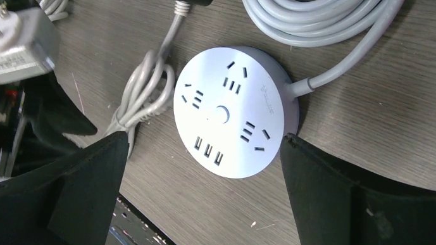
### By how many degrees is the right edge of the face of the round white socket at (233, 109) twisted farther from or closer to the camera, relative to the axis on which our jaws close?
Closer by 38 degrees.

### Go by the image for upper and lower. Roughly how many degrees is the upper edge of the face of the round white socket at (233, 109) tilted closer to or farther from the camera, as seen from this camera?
Closer by 12 degrees.

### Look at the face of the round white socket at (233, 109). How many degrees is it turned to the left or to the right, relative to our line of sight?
Left by 33 degrees.

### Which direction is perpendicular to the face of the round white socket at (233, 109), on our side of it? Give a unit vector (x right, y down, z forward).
(-0.59, 0.22, -0.78)

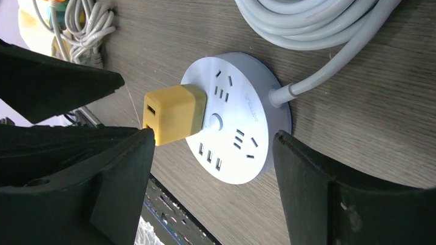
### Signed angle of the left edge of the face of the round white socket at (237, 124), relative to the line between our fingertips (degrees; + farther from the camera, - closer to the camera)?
48

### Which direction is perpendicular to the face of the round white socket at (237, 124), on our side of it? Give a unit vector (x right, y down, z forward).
(-0.74, 0.26, -0.62)

